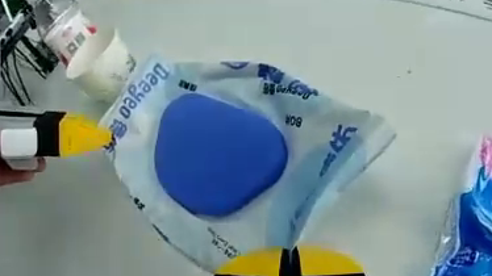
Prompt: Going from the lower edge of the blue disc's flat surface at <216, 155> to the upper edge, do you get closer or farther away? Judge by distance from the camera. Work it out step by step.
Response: Normal (right, down, forward): [-0.51, -0.37, -0.78]
Result: farther away

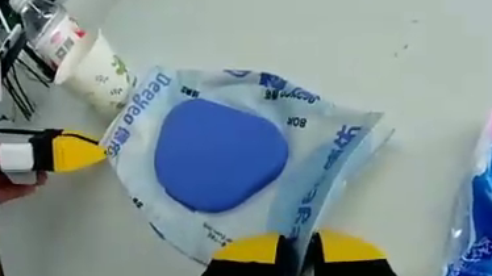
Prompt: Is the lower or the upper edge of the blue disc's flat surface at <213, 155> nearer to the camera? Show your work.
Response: Normal (right, down, forward): [-0.41, -0.48, -0.78]
Result: lower

